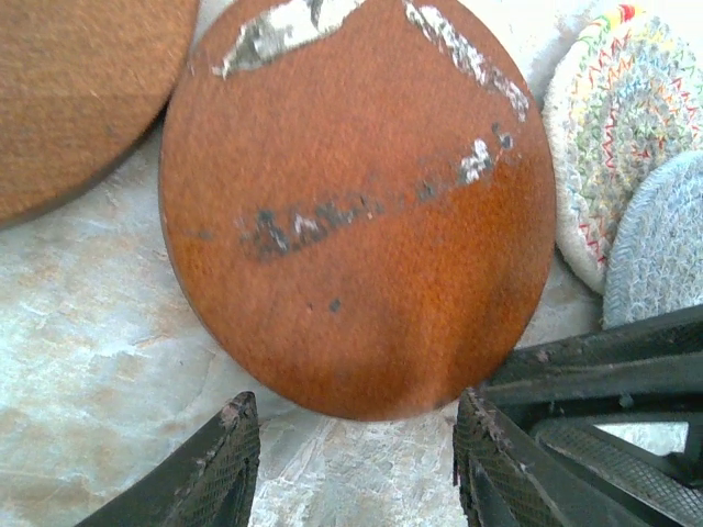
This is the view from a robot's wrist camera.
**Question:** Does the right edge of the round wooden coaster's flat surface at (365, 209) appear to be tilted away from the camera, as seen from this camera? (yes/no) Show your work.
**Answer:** Normal (right, down, forward): [0.44, -0.01, -0.90]
Result: Yes

